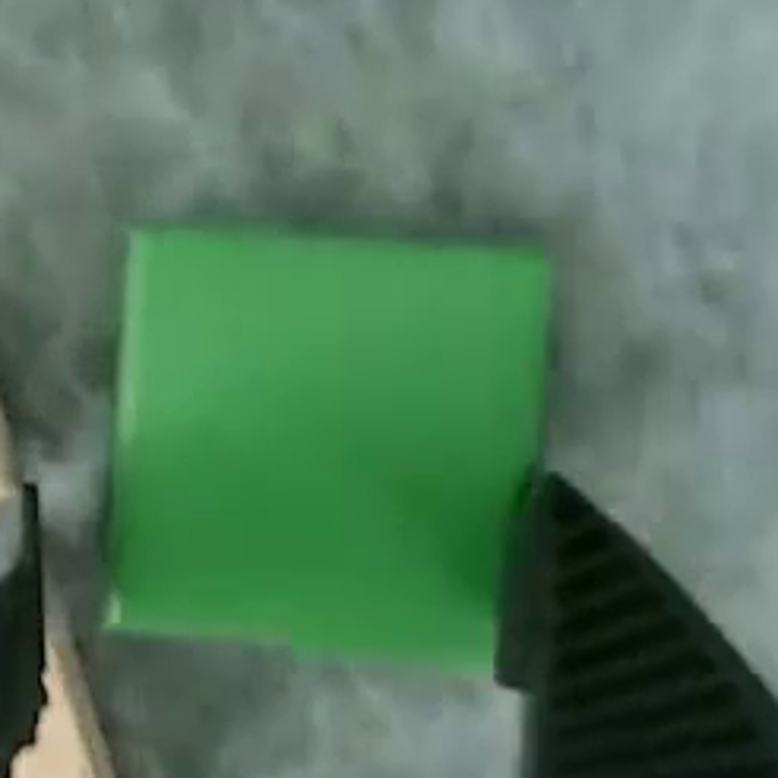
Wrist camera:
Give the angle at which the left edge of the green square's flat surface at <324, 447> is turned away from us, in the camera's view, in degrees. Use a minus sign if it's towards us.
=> -3
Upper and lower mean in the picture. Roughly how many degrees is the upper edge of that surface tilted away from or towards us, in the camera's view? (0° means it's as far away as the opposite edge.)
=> towards by 6 degrees
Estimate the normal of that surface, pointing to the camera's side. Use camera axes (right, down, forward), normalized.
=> (0.10, 0.06, -0.99)
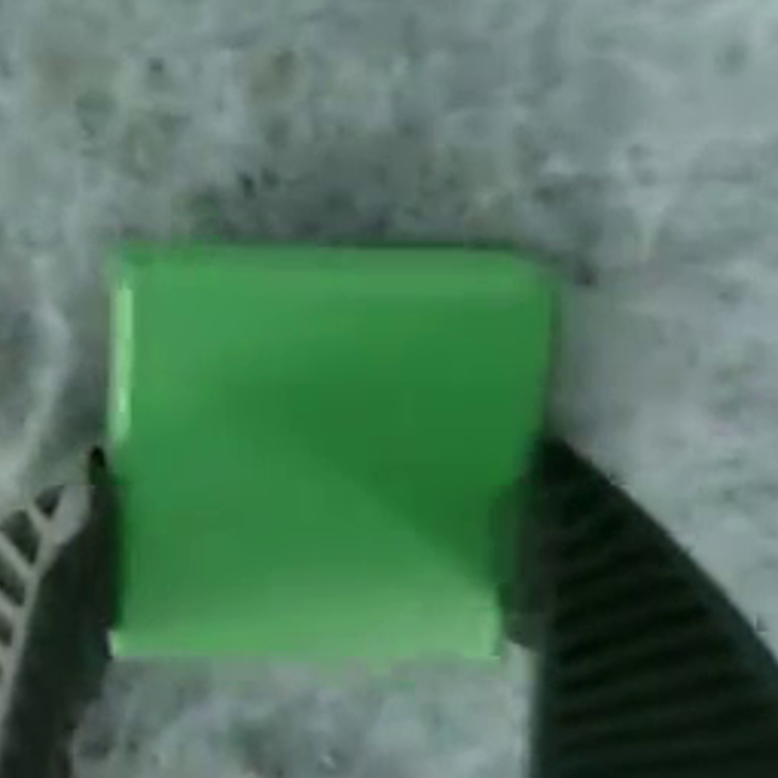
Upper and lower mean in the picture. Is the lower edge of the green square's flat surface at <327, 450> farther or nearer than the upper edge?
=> farther
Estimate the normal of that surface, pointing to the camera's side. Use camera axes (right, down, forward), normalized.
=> (0.08, 0.28, -0.96)
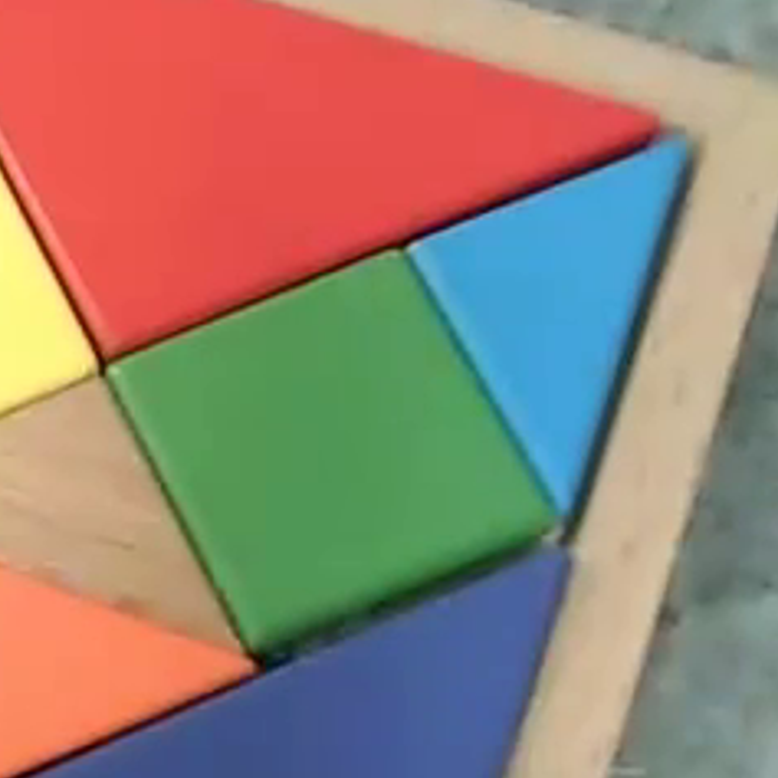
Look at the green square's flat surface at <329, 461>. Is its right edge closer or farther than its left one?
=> farther
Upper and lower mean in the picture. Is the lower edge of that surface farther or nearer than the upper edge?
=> nearer
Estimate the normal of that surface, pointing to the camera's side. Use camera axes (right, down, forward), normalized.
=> (0.27, -0.43, -0.86)
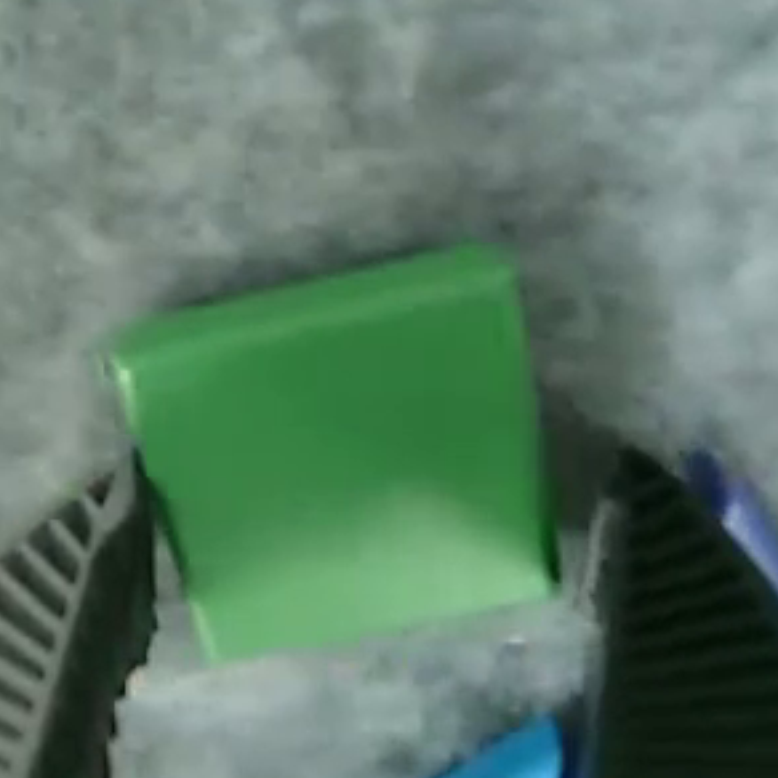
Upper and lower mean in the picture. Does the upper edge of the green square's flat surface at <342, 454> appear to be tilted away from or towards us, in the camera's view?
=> towards
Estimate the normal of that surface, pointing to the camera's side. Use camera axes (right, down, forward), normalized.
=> (0.07, 0.43, -0.90)
